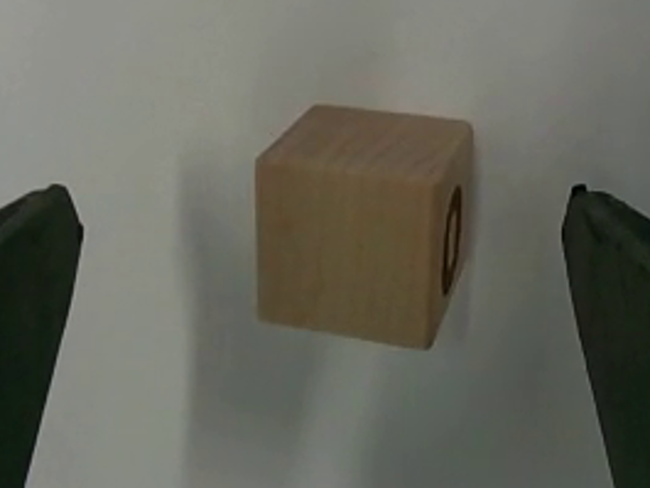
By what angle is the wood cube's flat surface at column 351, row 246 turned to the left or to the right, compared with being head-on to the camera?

Left by 20 deg.

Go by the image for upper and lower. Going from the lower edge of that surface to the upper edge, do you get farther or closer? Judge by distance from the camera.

Closer.

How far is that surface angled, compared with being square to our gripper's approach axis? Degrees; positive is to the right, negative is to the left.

-21

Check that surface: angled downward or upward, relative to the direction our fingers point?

Up.

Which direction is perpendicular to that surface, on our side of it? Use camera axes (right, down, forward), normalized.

[-0.34, 0.41, -0.85]

